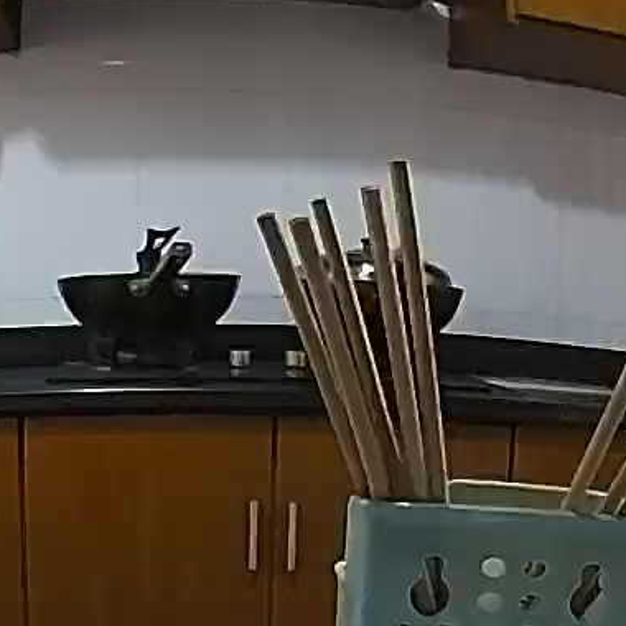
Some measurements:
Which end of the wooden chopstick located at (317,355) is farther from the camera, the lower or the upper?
Lower

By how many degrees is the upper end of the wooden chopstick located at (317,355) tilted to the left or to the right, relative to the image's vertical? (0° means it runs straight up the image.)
20 degrees left

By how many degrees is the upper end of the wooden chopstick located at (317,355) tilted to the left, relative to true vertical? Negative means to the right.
21

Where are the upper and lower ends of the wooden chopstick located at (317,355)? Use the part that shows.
(264,213) and (367,498)

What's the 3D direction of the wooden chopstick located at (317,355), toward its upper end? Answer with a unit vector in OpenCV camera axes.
(-0.32, -0.92, -0.24)

